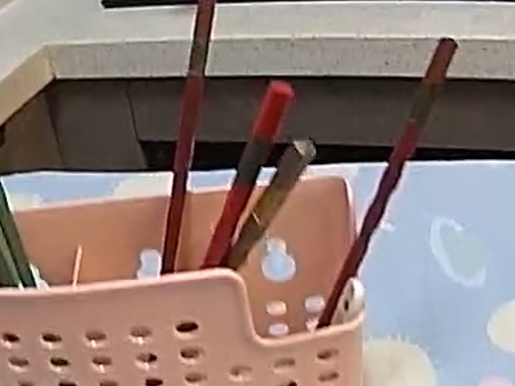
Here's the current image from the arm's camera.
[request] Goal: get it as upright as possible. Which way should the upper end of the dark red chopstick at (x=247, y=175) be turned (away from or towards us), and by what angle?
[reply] Turn it 5 degrees away from us
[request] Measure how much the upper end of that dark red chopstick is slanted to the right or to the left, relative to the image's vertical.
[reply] 22 degrees right
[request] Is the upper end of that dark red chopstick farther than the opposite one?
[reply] No
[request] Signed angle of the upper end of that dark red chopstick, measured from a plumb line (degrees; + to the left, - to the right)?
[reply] -25
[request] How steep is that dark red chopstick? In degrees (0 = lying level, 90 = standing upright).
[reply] 65 degrees
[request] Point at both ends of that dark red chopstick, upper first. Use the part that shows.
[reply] (x=285, y=81) and (x=208, y=270)
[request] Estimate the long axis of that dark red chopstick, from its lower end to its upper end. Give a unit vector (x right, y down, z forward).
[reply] (0.33, -0.78, -0.53)
